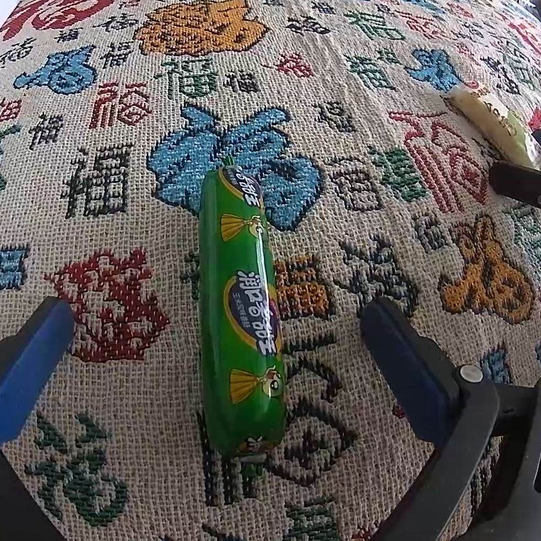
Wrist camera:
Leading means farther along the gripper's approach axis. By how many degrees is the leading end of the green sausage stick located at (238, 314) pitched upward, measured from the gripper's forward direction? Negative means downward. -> 43
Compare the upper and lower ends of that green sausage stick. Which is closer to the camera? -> the lower end
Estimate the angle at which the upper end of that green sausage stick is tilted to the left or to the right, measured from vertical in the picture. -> 3 deg to the left
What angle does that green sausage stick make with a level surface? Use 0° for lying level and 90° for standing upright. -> 2 deg
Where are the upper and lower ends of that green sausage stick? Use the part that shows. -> (229, 164) and (245, 461)
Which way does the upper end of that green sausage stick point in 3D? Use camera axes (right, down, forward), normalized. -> (-0.10, -0.94, 0.34)
